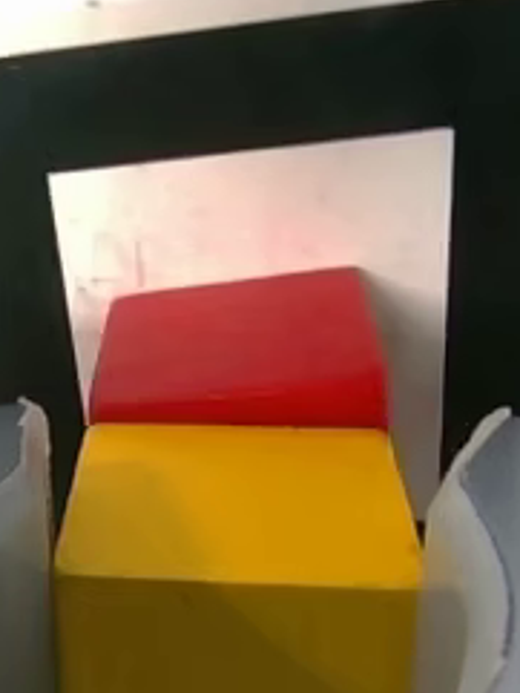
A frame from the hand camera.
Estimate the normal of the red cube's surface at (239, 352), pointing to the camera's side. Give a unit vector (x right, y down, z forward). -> [-0.07, -0.92, -0.38]
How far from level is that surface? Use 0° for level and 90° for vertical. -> 87°
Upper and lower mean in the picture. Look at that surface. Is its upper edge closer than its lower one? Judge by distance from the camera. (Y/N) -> N
